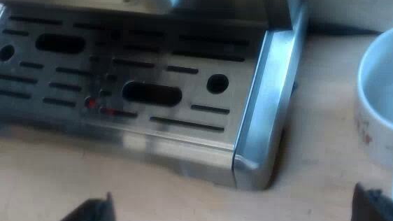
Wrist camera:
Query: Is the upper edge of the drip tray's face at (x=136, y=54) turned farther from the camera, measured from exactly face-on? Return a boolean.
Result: True
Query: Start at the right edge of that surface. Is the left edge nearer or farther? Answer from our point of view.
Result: Farther.
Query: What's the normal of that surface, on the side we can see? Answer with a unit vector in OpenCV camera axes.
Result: (-0.32, -0.38, -0.87)
